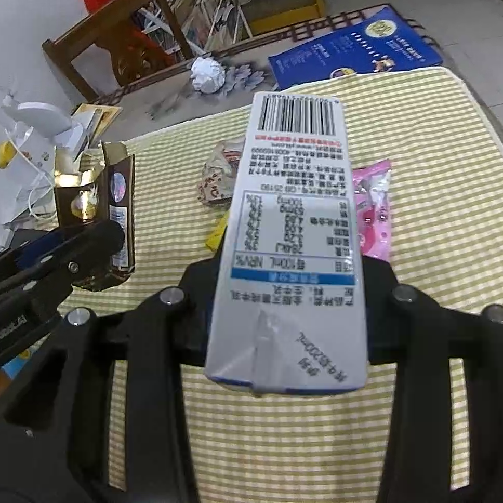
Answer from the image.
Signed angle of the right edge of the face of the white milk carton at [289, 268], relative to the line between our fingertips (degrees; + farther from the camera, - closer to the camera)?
1
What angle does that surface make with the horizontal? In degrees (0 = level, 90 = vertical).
17 degrees
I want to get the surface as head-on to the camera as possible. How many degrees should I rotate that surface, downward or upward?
Turn it downward by 22 degrees
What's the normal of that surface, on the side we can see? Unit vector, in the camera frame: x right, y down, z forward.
x=-0.08, y=-0.43, z=-0.90
